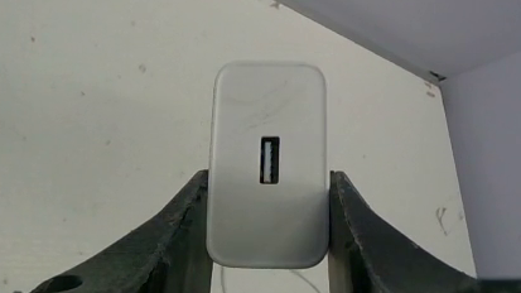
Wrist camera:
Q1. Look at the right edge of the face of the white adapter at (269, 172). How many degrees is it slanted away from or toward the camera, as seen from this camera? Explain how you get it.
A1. Normal (right, down, forward): (-0.04, -0.10, -0.99)
Result: Toward by 1°.

